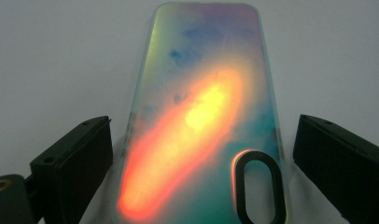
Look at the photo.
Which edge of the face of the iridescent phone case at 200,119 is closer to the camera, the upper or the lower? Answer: the lower edge
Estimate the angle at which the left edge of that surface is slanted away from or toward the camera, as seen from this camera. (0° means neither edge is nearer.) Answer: 5° toward the camera
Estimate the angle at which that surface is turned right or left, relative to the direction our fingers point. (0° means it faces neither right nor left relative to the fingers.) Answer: 1° left
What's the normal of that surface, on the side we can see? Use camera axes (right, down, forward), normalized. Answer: (0.02, -0.46, -0.89)
